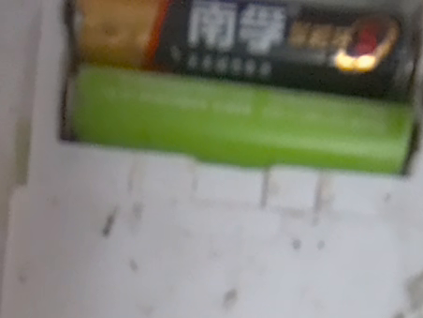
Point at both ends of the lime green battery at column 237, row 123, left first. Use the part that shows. column 67, row 98 and column 409, row 148
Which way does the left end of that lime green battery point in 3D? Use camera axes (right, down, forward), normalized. x=-0.99, y=-0.14, z=0.00
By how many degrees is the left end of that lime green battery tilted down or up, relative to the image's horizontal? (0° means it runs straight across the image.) 8° up
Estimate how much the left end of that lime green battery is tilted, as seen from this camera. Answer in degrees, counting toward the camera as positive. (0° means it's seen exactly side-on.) 2
